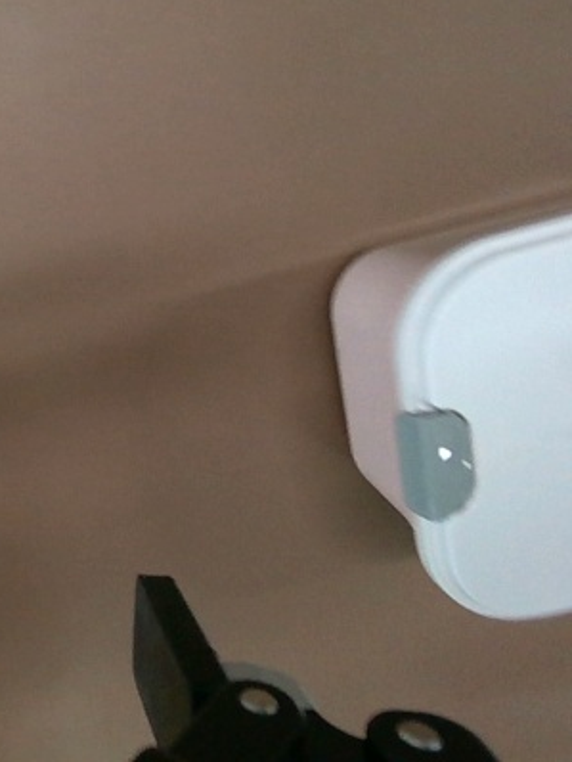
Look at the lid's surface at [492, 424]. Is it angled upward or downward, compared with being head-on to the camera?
Down
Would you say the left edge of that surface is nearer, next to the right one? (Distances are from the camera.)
Yes
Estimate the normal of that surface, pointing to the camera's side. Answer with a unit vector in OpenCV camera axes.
x=0.41, y=0.31, z=-0.86
